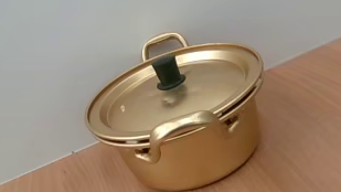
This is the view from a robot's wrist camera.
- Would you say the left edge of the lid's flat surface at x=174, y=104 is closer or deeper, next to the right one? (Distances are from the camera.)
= Deeper
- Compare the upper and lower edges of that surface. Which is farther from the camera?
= Upper
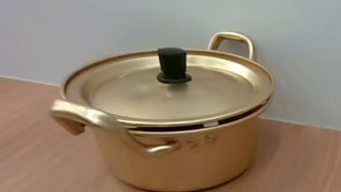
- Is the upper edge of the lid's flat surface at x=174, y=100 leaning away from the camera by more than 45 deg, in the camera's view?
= Yes
